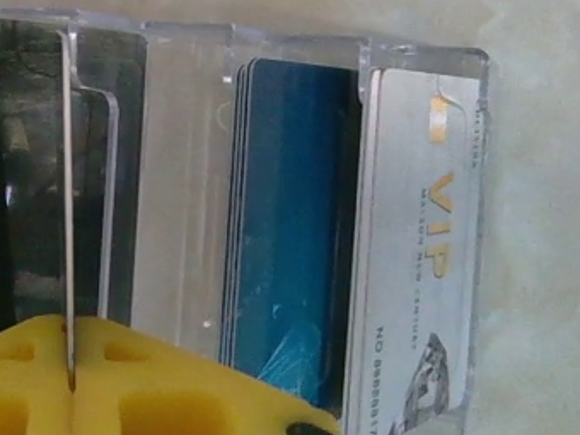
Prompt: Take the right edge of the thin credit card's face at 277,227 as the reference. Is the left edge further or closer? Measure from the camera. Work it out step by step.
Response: Normal (right, down, forward): (0.75, 0.18, -0.63)
Result: closer

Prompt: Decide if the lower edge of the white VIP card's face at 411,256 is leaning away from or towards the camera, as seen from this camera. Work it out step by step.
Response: Normal (right, down, forward): (0.80, 0.15, -0.58)
Result: away from the camera

